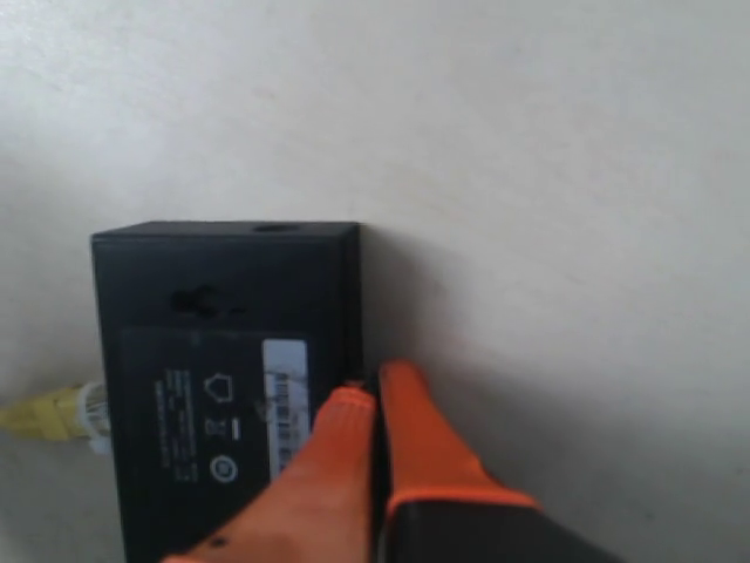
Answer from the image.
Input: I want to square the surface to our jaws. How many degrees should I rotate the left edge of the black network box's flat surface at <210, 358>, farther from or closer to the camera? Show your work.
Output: Normal (right, down, forward): x=-0.21, y=0.23, z=-0.95
Line between the fingertips: x=1.00, y=0.02, z=0.02
Result: Turn it 13 degrees closer to the camera.
